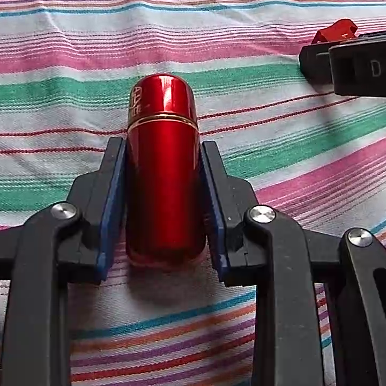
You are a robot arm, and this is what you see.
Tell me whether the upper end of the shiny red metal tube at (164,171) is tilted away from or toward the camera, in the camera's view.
Away
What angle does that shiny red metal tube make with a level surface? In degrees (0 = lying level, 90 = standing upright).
4°
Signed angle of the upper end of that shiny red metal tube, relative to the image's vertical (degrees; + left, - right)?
2
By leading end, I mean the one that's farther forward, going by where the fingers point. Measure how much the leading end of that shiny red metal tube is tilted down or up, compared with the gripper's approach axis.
Up by 37°
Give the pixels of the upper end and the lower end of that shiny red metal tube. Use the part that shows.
(161,74) and (166,267)
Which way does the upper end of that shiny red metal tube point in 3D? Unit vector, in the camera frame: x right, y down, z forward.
x=-0.06, y=-0.97, z=0.25
